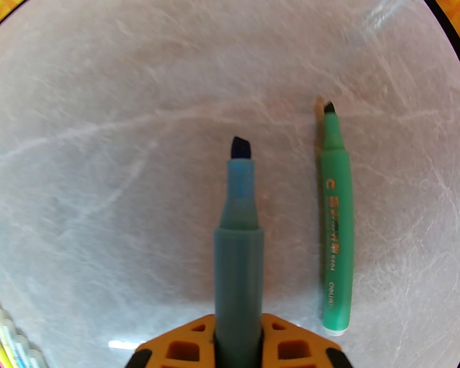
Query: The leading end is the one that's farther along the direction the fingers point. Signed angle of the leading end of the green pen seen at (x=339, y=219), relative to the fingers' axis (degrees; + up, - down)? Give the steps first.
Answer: Ends: upper (x=326, y=101); lower (x=334, y=335)
Axis, lower to upper (right, down, forward): (-0.06, -0.99, 0.09)
Fingers: (0.01, -0.41, 0.91)
Result: 61
